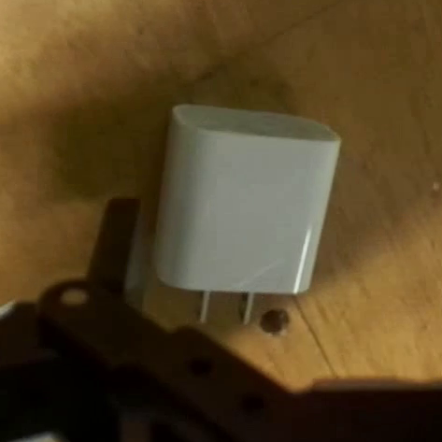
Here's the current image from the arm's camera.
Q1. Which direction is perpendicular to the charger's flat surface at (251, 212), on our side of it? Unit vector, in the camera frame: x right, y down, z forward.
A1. [0.14, 0.33, -0.93]

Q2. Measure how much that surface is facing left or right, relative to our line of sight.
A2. Right by 11 deg.

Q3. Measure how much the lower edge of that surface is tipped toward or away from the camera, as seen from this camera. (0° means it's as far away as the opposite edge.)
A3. Away from the camera by 19 deg.

